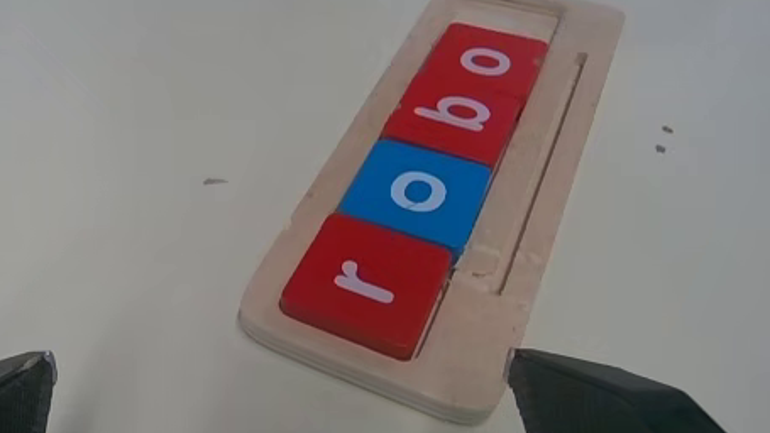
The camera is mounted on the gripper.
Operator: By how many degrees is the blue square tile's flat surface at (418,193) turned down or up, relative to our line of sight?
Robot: Up by 49 deg.
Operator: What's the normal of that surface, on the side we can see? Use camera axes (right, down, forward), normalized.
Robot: x=0.15, y=-0.72, z=-0.67
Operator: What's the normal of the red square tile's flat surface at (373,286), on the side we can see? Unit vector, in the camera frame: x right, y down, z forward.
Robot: x=0.14, y=-0.71, z=-0.70
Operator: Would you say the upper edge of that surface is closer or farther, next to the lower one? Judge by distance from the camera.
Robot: Farther.
